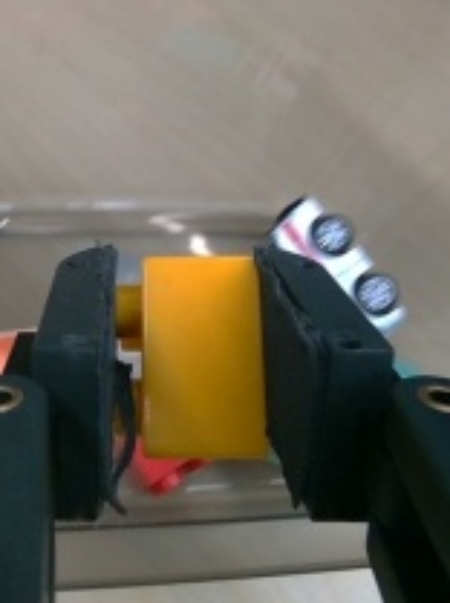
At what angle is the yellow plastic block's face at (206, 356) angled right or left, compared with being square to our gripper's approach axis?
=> Left by 4 degrees.
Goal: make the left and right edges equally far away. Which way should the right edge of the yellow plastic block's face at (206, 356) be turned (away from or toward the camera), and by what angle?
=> Turn it toward the camera by 4 degrees.
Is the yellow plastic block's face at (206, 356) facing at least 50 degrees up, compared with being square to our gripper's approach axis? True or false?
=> False.
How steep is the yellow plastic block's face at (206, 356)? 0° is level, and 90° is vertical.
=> 15 degrees.
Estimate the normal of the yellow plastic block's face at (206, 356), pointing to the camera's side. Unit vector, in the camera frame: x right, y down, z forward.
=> (0.09, -0.19, -0.98)
